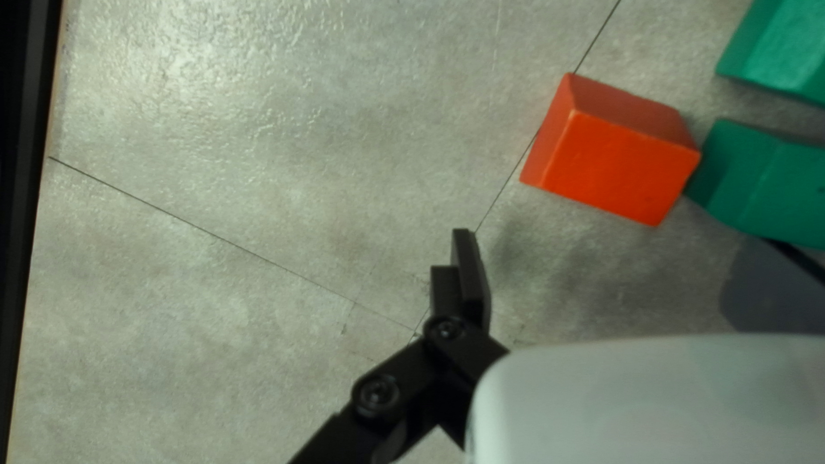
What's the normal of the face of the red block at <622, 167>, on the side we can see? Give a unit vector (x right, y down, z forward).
[-0.12, 0.41, -0.90]
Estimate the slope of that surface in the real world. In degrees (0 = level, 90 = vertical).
0 degrees
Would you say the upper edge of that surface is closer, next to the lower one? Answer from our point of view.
yes
